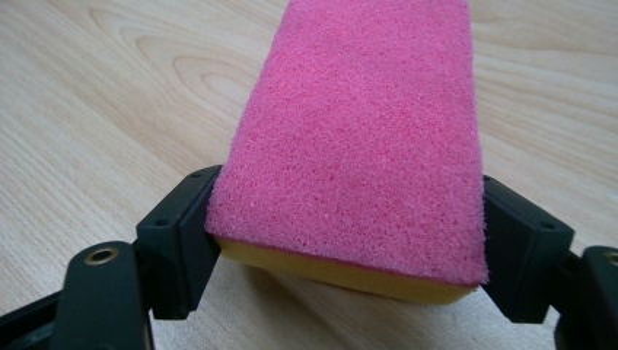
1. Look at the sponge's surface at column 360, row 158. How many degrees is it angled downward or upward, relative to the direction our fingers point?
up by 45 deg
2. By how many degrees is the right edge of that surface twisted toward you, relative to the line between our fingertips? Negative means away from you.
2
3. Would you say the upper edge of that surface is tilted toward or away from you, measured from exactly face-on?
away
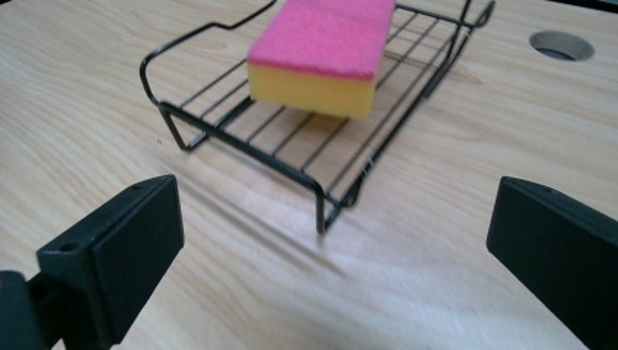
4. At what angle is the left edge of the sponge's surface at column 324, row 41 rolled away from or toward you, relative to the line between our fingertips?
away by 2 deg
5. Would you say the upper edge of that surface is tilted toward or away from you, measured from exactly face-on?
away
